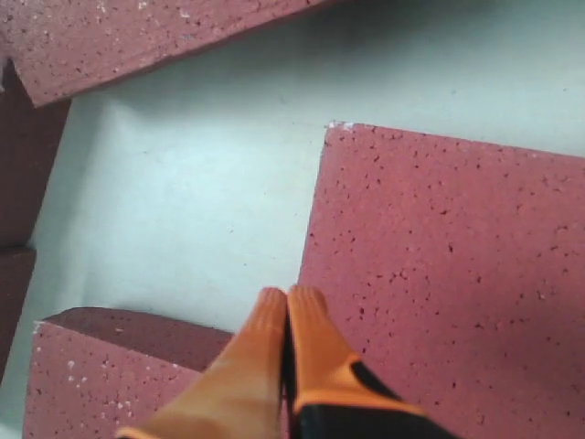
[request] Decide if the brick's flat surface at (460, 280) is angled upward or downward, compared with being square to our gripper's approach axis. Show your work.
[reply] Normal (right, down, forward): (-0.26, 0.08, -0.96)
Fingers: (-0.01, -0.39, 0.92)
Result: Up
